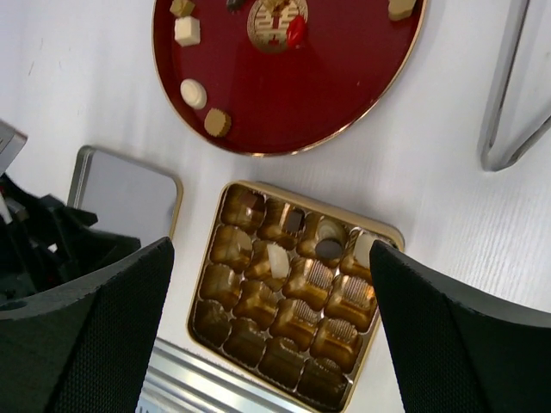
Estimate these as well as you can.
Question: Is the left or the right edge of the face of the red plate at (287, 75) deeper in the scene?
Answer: the left edge

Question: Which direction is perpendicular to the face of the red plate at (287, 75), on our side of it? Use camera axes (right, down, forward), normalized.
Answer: (-0.38, 0.04, -0.93)

